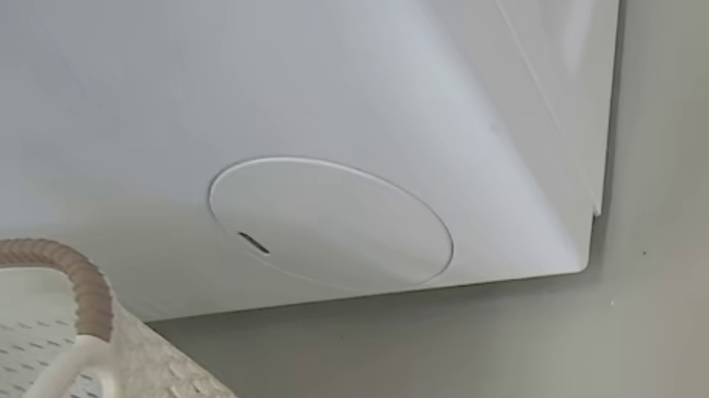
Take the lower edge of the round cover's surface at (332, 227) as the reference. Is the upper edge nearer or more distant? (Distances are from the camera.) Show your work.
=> Normal (right, down, forward): (-0.21, 0.83, -0.52)
Result: Nearer.
